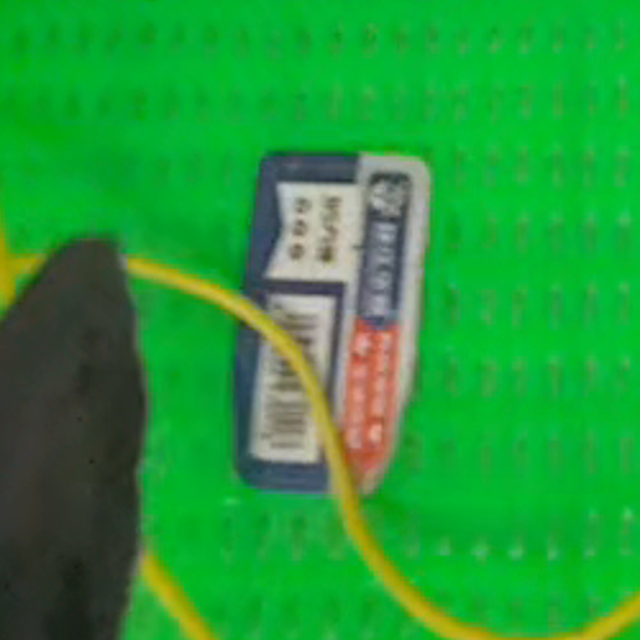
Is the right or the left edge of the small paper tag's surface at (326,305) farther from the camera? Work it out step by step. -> Normal (right, down, forward): x=-0.16, y=-0.16, z=-0.97
Result: left
